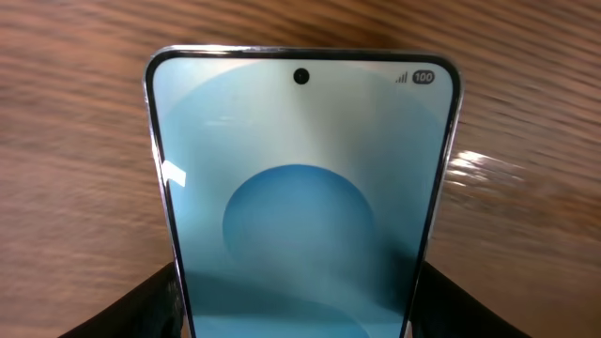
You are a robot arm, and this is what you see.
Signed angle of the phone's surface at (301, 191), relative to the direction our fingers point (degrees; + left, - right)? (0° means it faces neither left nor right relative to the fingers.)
-2

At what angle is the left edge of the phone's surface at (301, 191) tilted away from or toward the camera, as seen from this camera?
Toward by 2°

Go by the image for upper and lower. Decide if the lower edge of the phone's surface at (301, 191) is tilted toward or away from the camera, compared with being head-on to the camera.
Away

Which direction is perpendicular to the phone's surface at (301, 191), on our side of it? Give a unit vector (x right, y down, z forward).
[0.03, 0.37, -0.93]

